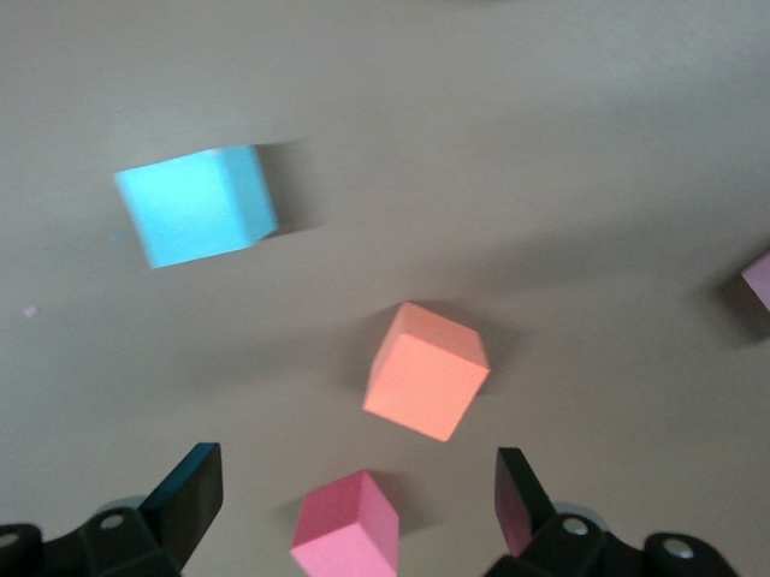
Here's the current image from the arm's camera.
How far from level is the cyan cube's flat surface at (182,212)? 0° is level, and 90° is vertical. 1°
